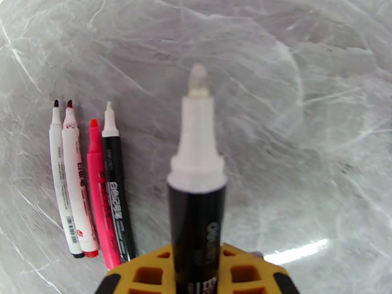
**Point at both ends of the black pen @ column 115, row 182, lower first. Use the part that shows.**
column 130, row 261 and column 109, row 101

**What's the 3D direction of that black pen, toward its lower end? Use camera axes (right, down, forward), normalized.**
[0.11, 0.99, -0.05]

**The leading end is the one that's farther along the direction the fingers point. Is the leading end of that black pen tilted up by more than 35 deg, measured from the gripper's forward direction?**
yep

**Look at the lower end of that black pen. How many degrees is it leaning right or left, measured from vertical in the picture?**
7 deg right

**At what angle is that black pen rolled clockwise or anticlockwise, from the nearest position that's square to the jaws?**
8 deg anticlockwise

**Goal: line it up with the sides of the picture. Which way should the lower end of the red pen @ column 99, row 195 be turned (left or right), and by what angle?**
turn it 8 deg left

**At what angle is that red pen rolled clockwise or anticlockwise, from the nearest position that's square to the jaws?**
7 deg anticlockwise

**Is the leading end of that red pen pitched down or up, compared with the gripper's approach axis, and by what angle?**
59 deg up

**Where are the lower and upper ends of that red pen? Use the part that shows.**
column 114, row 268 and column 93, row 119

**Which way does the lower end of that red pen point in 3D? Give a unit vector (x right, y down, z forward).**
[0.10, 0.99, -0.05]

